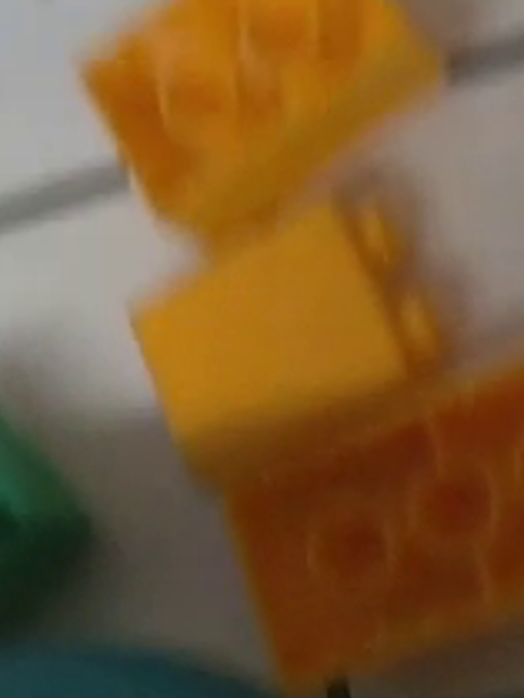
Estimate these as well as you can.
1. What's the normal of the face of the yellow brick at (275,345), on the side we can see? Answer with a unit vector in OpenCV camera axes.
[-0.42, -0.12, -0.90]
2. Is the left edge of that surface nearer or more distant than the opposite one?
more distant
